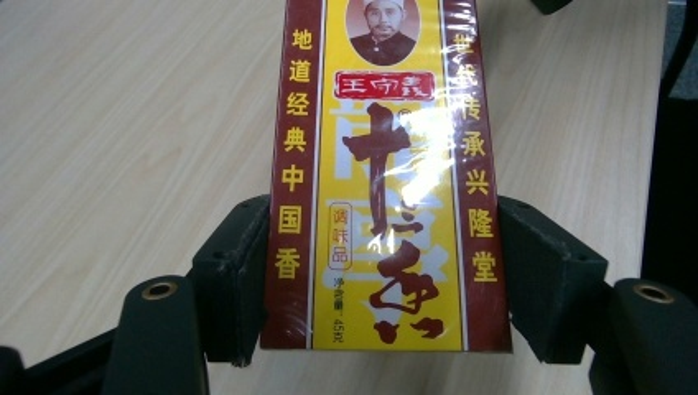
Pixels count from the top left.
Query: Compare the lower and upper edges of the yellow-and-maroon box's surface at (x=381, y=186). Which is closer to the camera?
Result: lower
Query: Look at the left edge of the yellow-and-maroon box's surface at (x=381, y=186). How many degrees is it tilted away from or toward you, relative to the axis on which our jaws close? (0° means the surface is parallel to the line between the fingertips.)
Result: toward by 1 degree
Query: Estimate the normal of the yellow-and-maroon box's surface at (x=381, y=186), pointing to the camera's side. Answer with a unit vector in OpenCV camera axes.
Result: (0.01, -0.27, -0.96)
